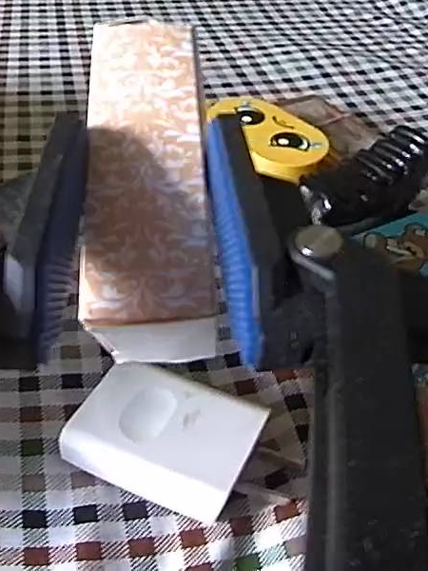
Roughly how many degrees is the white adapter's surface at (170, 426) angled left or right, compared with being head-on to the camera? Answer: Right by 5°.
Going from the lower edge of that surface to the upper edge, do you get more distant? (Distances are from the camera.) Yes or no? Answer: Yes.
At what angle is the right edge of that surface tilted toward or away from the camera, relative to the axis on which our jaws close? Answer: Away by 2°.
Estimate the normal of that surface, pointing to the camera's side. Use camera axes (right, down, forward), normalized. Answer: x=0.11, y=-0.65, z=-0.75
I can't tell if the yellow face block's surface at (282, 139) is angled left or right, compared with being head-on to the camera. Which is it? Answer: Right.
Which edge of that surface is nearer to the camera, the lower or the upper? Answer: Lower.
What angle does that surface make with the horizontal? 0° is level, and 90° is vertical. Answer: 0°.
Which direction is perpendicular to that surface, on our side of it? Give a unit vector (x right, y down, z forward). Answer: x=0.11, y=-0.67, z=-0.74
